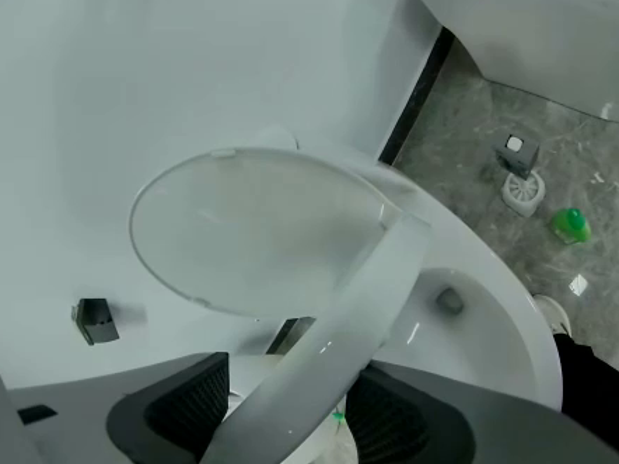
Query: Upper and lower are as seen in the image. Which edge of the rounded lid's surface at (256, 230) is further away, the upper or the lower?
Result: lower
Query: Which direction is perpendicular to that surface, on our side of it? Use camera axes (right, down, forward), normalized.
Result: x=0.29, y=0.55, z=-0.79
